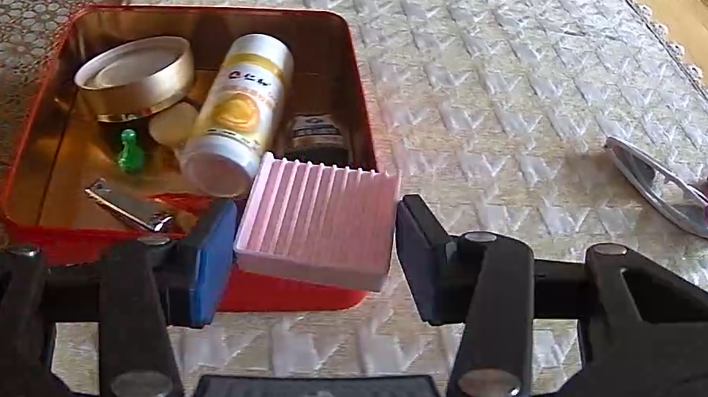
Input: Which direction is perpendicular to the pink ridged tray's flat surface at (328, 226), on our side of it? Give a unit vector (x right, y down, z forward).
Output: [0.09, -0.60, -0.79]
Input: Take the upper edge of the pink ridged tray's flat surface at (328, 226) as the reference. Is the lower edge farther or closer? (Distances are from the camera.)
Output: Closer
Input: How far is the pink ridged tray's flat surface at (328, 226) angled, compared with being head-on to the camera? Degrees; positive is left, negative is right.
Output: -4
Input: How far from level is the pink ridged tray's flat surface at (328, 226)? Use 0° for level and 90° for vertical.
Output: 3 deg
